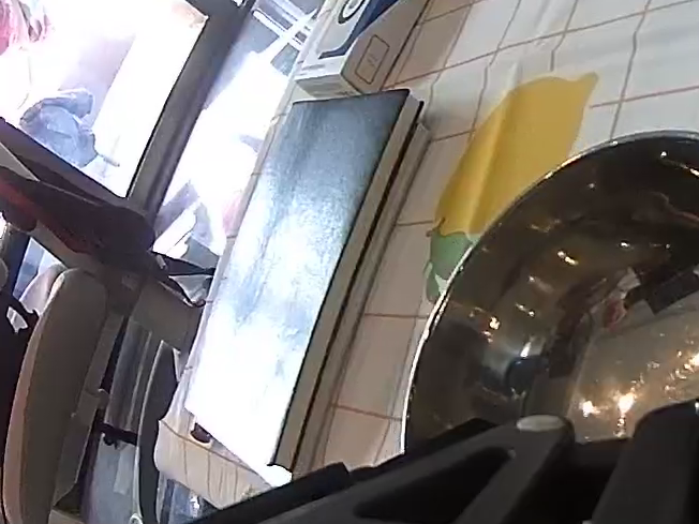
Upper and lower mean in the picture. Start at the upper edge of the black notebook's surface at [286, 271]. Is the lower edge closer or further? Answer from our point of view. Closer
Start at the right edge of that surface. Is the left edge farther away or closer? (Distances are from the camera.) Farther away
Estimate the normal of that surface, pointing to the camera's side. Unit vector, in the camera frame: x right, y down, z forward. x=-0.78, y=-0.38, z=-0.49
